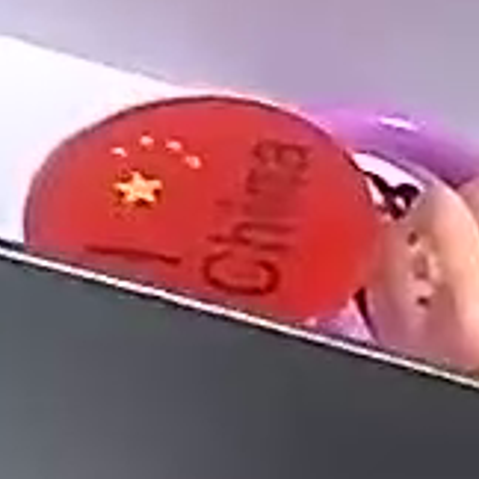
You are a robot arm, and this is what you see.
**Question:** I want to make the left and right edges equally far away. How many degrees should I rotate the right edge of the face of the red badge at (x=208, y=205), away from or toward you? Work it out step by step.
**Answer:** Normal (right, down, forward): [-0.01, -0.70, -0.71]
Result: turn it away from me by 2°

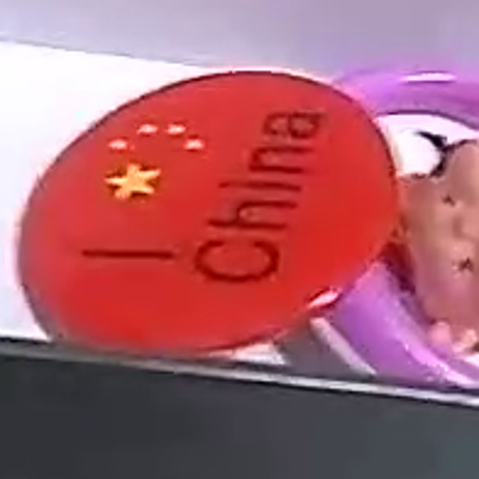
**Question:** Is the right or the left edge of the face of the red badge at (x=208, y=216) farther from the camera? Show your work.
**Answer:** Normal (right, down, forward): [-0.19, -0.66, -0.73]
Result: the left edge

